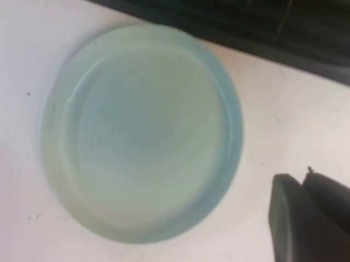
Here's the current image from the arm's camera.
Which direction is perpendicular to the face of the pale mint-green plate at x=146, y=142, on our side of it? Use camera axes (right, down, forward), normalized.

[-0.31, -0.08, -0.95]

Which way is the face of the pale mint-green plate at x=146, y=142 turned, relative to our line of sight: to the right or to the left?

Left.

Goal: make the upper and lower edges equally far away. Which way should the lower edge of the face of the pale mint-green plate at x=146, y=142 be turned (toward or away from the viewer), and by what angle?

Turn it 3° away from the viewer.

